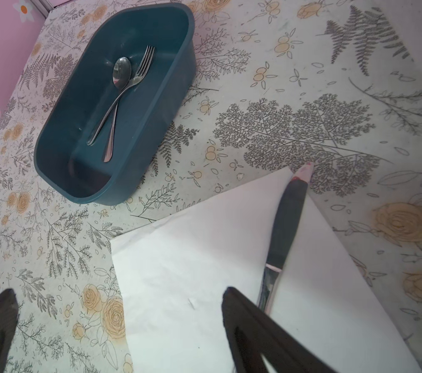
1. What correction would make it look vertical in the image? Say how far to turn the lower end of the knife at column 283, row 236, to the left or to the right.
turn it 17 degrees to the right
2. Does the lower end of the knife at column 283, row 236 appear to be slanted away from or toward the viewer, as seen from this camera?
toward the viewer
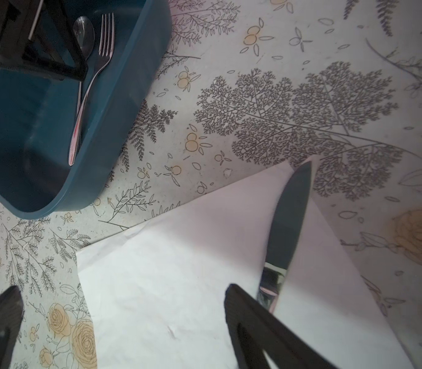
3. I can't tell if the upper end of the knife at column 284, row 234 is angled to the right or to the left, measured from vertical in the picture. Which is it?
to the right
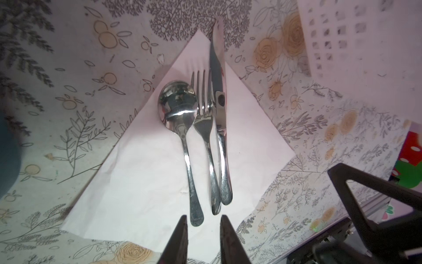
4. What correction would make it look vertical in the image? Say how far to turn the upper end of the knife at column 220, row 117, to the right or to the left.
turn it 4 degrees to the right
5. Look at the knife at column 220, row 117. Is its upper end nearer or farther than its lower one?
nearer
